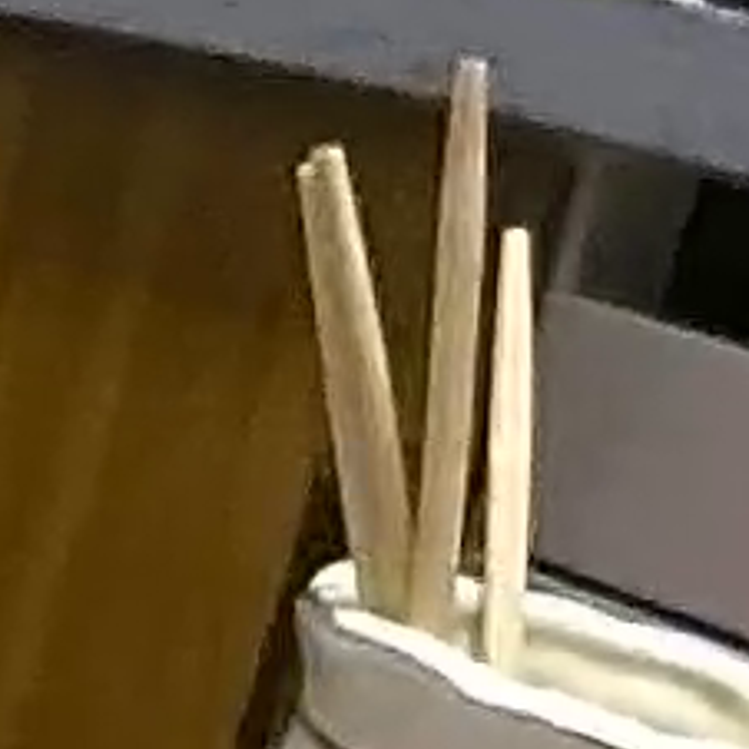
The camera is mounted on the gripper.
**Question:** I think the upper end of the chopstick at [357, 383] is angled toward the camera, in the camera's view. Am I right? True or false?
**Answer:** True.

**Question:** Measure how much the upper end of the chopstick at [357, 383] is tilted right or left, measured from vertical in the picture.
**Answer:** Left by 8°.

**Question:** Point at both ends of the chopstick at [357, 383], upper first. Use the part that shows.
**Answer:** [320, 147] and [390, 620]

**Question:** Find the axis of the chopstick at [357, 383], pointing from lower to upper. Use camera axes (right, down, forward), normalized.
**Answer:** (-0.14, -0.98, -0.16)

